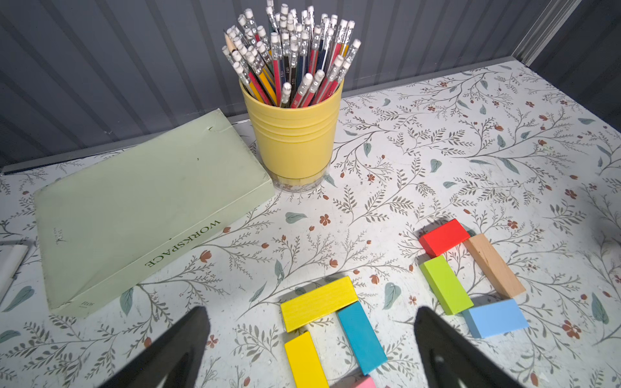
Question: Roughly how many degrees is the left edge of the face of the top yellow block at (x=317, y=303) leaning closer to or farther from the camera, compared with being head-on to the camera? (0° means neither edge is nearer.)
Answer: 3° closer to the camera

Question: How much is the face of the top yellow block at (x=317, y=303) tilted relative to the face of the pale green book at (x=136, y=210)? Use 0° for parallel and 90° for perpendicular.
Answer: 1°

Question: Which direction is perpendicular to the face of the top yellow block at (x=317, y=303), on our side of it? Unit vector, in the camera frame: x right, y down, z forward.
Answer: [0.01, -0.50, -0.86]

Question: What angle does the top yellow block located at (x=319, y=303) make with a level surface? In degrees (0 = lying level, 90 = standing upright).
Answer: 0°

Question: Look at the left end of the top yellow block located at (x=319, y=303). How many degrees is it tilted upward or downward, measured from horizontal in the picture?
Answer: 25° downward

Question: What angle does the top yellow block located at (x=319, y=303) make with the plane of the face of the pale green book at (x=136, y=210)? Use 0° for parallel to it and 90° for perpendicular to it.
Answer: 1°

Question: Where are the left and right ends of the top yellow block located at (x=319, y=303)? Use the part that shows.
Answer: (x=283, y=320) and (x=353, y=287)

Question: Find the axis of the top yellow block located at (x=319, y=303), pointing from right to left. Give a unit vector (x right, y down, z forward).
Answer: [-0.93, 0.32, -0.20]

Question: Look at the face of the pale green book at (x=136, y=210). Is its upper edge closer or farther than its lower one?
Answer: Farther

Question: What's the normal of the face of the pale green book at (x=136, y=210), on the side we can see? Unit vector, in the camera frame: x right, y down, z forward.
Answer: [0.03, -0.50, -0.86]

